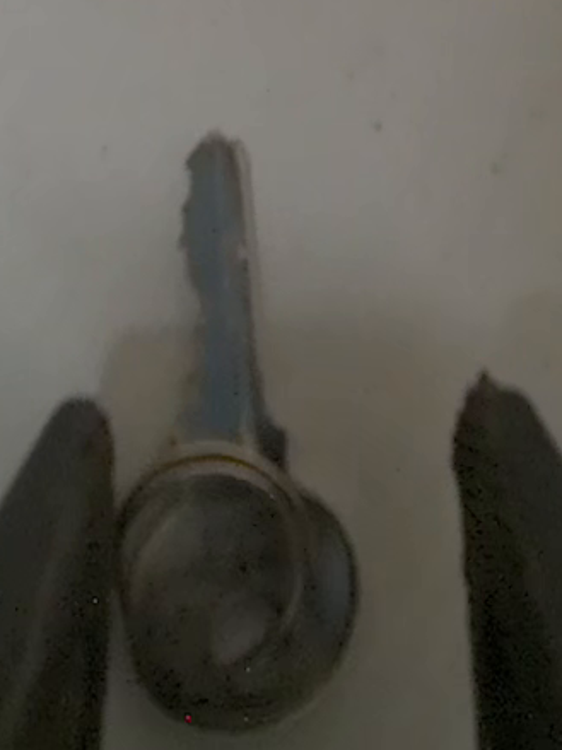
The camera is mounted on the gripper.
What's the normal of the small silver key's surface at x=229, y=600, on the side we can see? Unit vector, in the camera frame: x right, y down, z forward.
[0.10, 0.17, -0.98]
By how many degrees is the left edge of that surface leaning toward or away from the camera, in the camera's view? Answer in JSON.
{"direction": "toward", "degrees": 4}
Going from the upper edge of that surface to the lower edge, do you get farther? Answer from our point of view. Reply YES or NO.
YES
